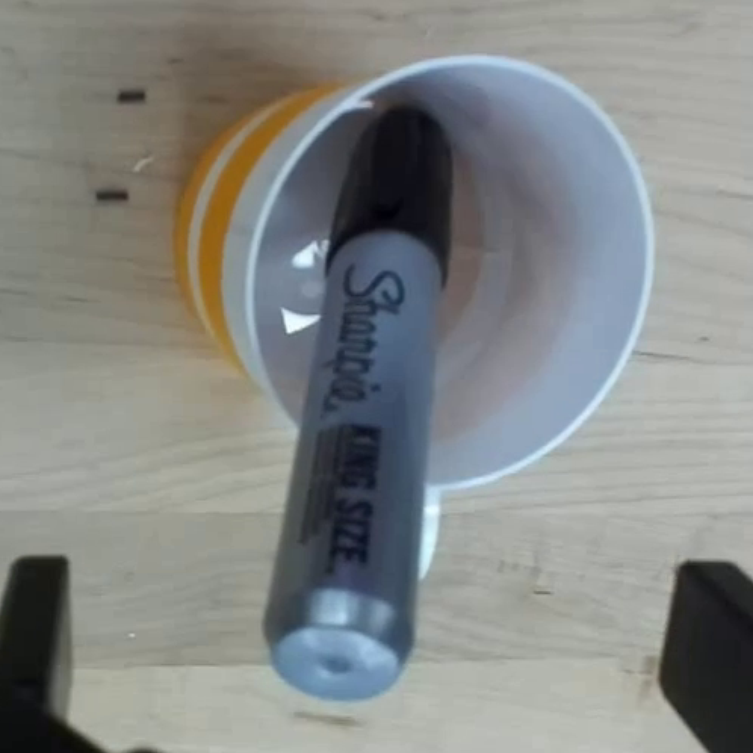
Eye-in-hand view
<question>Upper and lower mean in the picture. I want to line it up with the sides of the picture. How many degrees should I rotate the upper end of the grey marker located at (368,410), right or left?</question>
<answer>Turn it 7° left</answer>
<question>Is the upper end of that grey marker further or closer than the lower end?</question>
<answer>Further</answer>
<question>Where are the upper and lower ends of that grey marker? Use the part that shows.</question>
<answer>(404,107) and (334,699)</answer>
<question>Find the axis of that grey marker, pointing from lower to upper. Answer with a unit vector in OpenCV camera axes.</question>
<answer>x=0.07, y=-0.67, z=0.74</answer>
